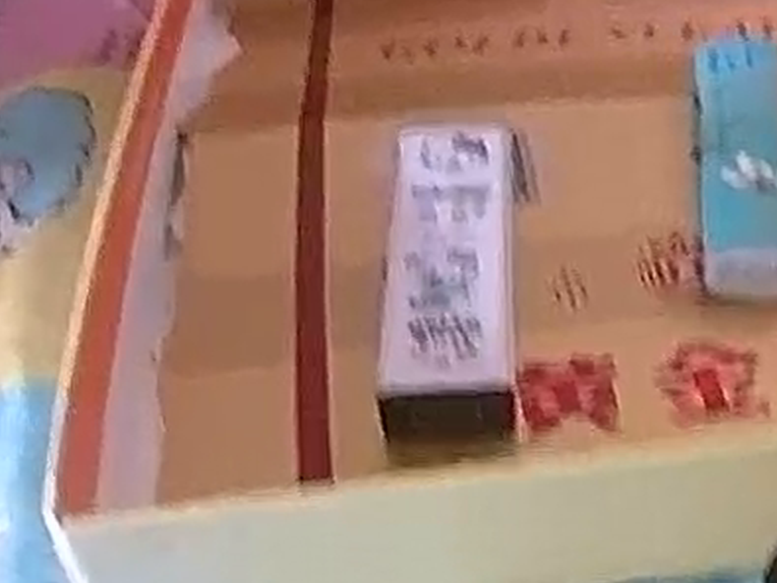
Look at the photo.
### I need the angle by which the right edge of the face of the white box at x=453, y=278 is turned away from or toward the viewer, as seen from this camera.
5° toward.

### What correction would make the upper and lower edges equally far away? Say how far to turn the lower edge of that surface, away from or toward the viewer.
Turn it 47° away from the viewer.

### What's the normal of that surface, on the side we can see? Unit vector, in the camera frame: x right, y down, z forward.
[-0.10, -0.73, -0.68]

